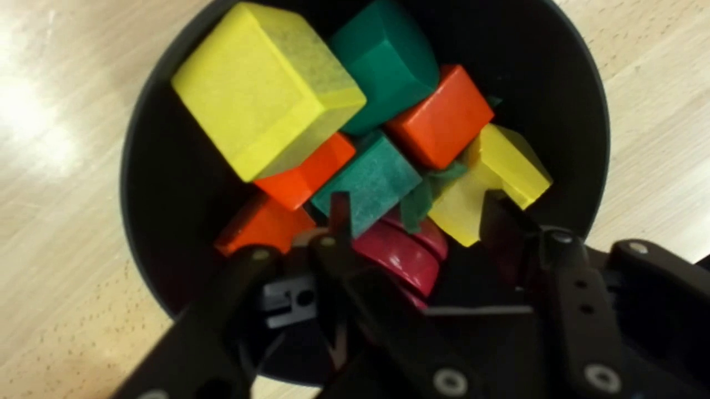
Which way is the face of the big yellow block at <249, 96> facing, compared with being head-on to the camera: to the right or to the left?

To the left.

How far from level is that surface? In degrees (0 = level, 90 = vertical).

25 degrees.

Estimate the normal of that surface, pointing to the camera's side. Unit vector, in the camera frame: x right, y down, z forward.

(-0.26, 0.29, -0.92)

